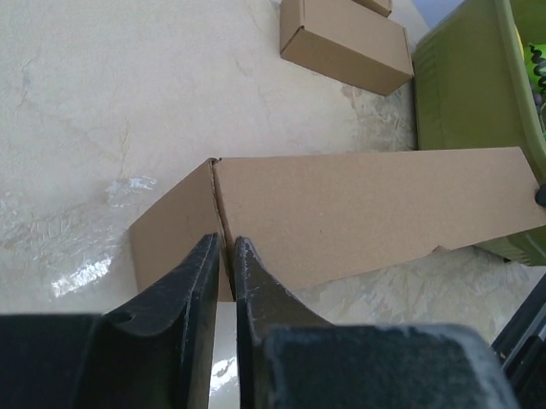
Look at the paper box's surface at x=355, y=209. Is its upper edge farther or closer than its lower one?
farther

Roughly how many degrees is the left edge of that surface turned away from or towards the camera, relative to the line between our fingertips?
towards the camera by 23 deg

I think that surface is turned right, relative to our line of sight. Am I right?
yep

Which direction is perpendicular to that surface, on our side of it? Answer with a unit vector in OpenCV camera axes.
x=0.46, y=-0.32, z=-0.83

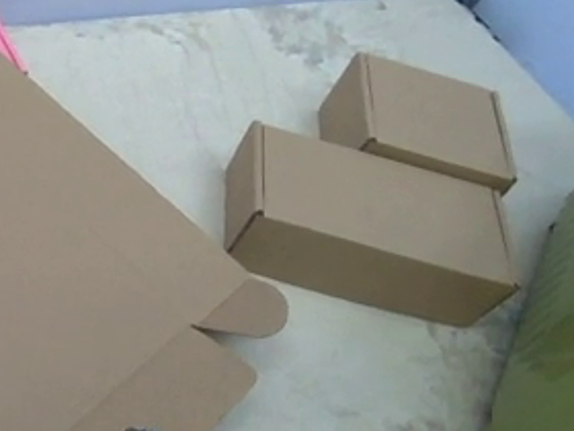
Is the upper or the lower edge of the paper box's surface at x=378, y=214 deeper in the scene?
the upper edge

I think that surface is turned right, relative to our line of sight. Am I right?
yep

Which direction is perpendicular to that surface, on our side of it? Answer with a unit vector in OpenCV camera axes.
x=0.46, y=-0.62, z=-0.64

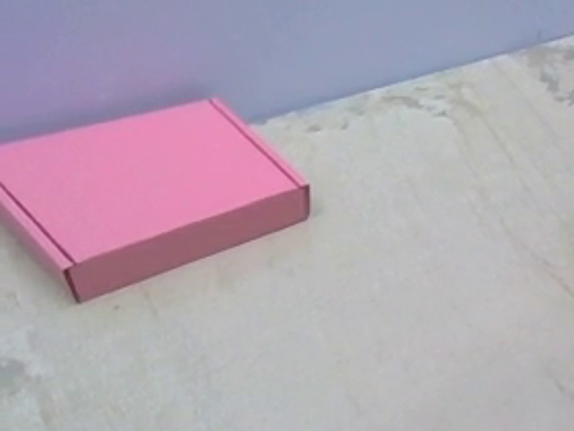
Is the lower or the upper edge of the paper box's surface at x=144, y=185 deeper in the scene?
the upper edge

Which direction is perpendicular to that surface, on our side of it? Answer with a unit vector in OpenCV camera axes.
x=0.02, y=-0.73, z=-0.68

